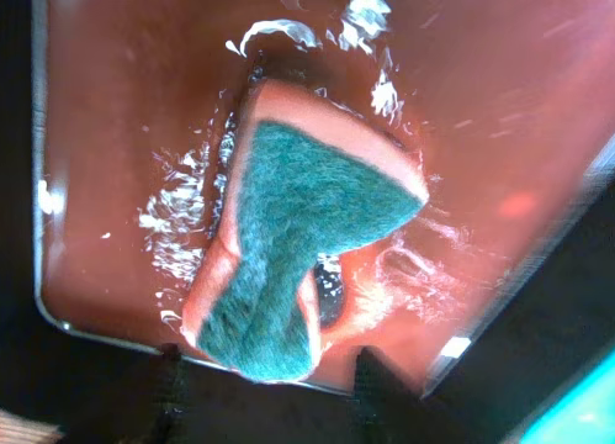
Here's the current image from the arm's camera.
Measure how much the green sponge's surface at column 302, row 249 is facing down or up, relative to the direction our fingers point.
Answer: Down by 7°
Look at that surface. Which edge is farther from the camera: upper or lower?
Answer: Lower
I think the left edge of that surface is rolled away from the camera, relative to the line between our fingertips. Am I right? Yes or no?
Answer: Yes
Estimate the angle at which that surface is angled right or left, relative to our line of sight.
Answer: Left by 8°
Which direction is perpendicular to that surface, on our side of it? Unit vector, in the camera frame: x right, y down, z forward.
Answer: (-0.10, 0.54, -0.84)
